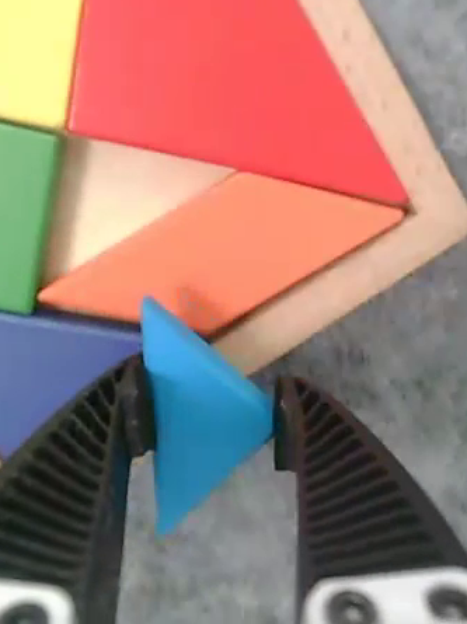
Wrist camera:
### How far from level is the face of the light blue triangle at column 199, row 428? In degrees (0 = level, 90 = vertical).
18 degrees.

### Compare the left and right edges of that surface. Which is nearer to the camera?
Right.

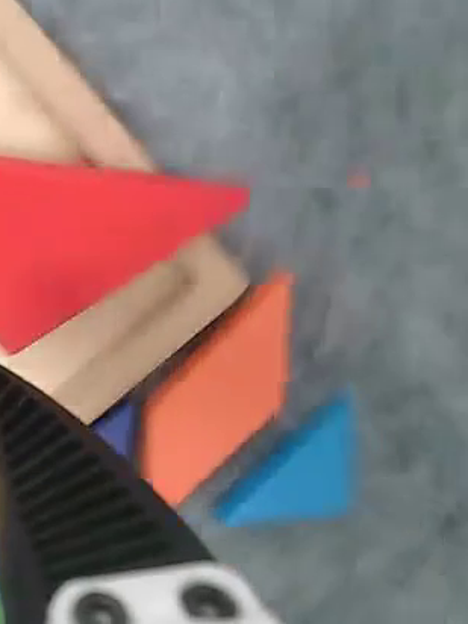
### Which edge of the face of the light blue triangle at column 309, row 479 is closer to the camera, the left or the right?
Left.

